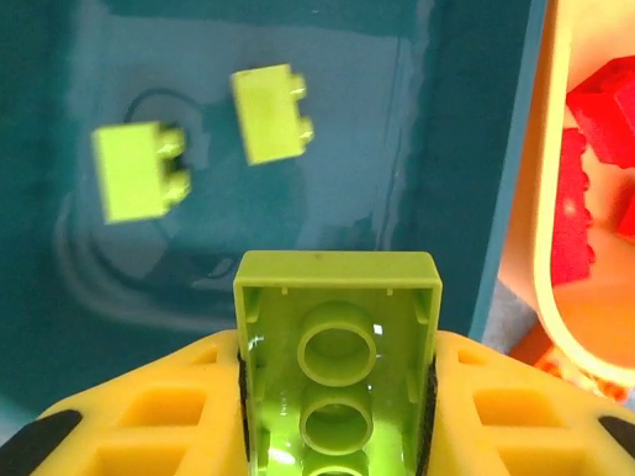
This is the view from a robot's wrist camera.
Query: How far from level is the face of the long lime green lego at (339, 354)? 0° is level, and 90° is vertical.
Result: 12°
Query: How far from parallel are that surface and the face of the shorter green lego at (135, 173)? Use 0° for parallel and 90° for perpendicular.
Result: 13°
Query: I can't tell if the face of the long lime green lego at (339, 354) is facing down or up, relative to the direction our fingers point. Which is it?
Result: up
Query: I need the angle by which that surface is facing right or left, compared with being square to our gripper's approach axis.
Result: 1° right
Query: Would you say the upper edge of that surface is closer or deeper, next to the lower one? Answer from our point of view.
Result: closer
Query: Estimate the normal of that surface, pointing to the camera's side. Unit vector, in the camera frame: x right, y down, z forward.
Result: x=-0.03, y=0.33, z=-0.94
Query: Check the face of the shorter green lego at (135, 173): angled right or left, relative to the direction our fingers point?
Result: right
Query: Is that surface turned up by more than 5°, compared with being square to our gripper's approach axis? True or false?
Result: true
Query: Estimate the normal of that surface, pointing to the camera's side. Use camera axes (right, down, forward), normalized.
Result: x=0.17, y=0.23, z=-0.96
